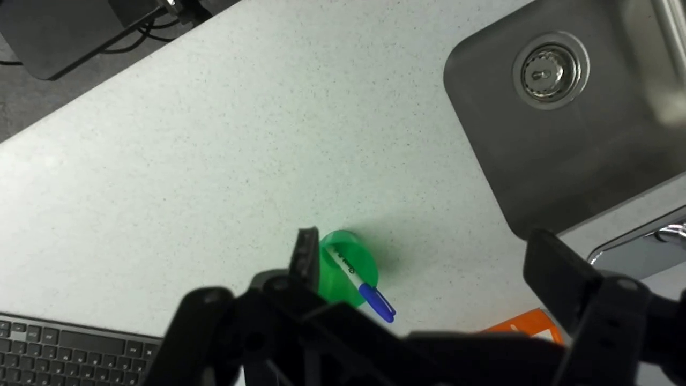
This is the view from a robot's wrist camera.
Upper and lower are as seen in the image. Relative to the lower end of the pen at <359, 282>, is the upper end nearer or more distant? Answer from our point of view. More distant.
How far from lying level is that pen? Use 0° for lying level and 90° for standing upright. 54°.
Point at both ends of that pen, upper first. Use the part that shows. <327, 246> and <393, 320>
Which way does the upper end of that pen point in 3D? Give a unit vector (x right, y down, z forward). [-0.52, -0.46, 0.72]
